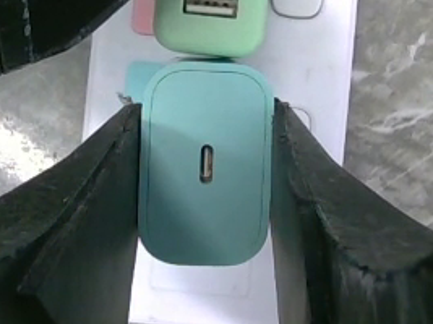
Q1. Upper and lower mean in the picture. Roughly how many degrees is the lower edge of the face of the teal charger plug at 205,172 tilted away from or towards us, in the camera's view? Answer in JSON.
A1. {"direction": "away", "degrees": 9}

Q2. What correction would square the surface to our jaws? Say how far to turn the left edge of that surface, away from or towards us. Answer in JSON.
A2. {"turn": "away", "degrees": 6}

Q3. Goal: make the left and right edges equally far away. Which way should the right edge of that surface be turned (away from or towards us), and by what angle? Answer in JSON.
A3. {"turn": "towards", "degrees": 3}

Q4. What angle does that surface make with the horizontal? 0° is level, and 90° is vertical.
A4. 5°

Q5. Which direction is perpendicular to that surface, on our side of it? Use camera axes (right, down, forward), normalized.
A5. x=0.07, y=0.13, z=-0.99

